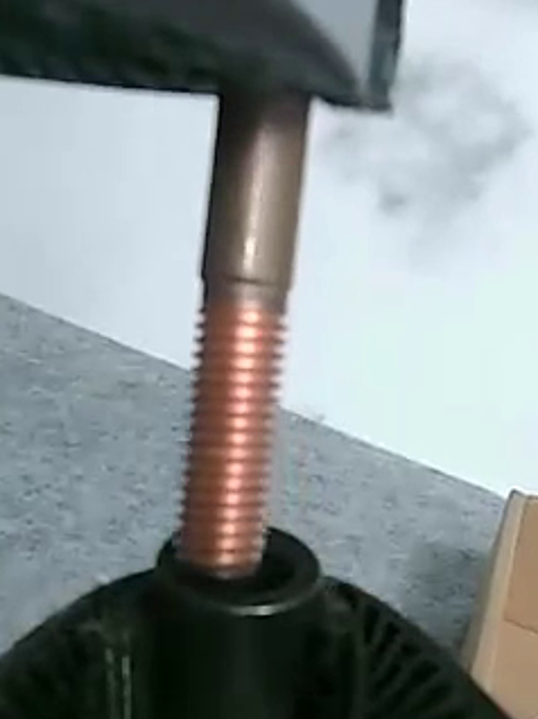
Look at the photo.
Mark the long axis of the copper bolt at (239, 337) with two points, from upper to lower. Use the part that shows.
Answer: (263, 92) and (214, 575)
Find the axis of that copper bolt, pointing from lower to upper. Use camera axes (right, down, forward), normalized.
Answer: (0.10, -0.99, -0.06)
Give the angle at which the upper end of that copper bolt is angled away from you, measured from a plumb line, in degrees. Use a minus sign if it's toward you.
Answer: 17
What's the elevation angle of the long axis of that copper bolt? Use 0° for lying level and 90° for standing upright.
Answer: 72°.
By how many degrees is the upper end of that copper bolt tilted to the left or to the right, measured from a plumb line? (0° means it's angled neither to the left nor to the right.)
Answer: 7° left.
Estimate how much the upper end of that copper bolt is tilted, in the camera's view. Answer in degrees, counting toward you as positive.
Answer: 3
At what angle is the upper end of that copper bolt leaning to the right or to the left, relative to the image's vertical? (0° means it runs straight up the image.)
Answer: 6° right.
